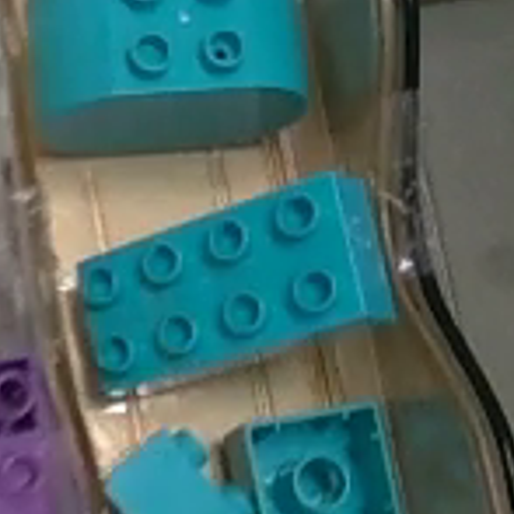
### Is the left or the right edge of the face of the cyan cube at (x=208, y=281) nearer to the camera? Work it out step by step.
Normal (right, down, forward): x=-0.39, y=-0.10, z=-0.91
Result: The right edge

